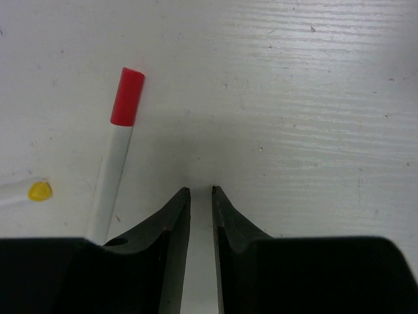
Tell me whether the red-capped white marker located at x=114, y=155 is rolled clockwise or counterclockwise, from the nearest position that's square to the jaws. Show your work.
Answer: Ends: upper x=134, y=70; lower x=94, y=243
Axis, lower to upper (right, down, forward): x=0.32, y=-0.89, z=-0.32
Fingers: x=0.00, y=-0.76, z=0.65
Result: Clockwise.
